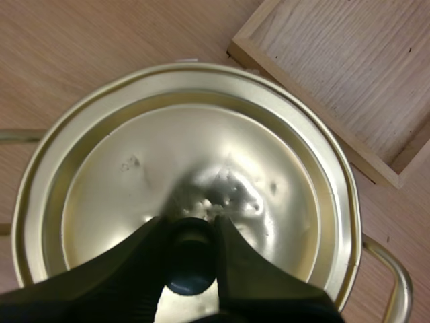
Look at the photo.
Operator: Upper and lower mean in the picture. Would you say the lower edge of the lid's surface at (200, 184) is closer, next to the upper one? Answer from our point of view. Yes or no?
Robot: no
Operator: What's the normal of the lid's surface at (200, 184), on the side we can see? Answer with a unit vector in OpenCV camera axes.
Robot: x=0.03, y=0.11, z=-0.99
